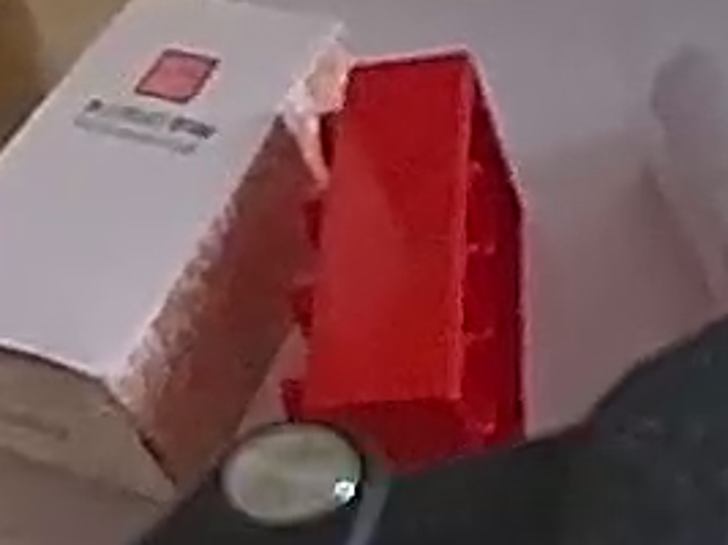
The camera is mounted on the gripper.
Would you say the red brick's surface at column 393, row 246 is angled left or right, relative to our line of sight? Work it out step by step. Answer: Normal (right, down, forward): (-0.32, -0.67, -0.67)
Result: Left.
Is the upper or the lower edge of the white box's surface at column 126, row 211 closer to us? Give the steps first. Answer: Normal (right, down, forward): (-0.24, -0.67, -0.70)
Result: The lower edge.
